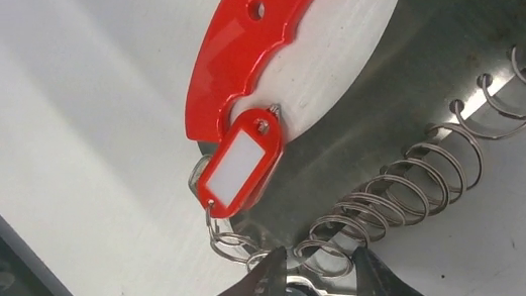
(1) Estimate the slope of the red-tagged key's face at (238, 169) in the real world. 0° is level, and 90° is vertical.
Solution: 9 degrees.
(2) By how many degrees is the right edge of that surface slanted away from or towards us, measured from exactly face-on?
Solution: 31 degrees towards.
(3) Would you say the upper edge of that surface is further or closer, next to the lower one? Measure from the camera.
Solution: Closer.
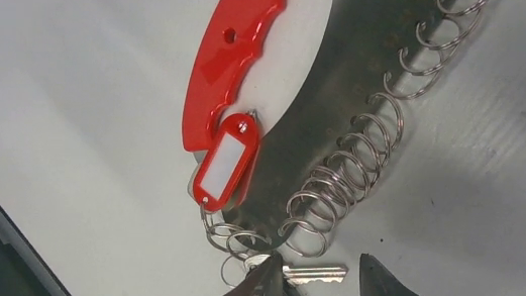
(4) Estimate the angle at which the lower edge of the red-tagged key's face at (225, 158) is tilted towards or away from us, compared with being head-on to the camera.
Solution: 1 degree towards.
